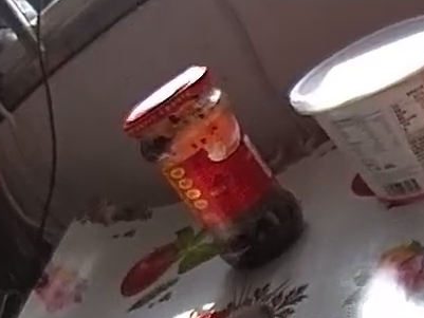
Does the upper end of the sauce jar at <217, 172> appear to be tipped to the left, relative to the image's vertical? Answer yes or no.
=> Yes
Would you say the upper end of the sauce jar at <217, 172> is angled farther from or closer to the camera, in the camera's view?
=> Closer to the camera
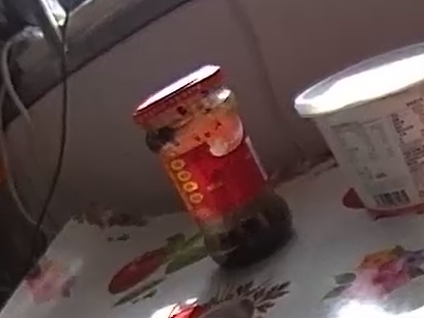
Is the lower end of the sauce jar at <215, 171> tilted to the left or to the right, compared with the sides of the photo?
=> To the right
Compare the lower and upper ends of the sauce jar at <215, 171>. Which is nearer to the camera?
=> The upper end
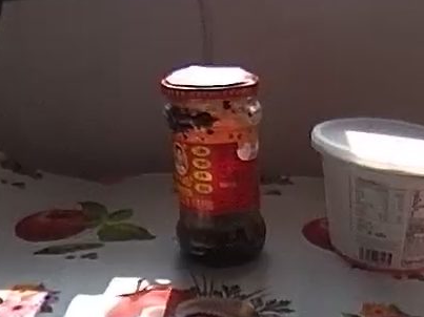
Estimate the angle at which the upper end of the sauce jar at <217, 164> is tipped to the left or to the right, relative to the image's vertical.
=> 4 degrees to the left
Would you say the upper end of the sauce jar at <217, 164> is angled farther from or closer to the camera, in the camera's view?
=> Closer to the camera
